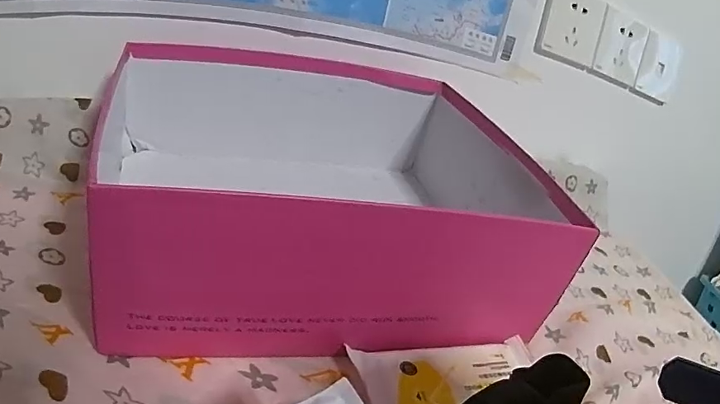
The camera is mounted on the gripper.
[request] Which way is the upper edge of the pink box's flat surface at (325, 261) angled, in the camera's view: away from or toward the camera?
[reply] Toward
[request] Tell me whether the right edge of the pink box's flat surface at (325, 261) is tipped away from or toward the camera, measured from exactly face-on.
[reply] Away
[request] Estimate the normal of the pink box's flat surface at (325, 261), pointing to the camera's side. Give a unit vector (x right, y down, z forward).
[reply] [0.30, 0.54, -0.79]
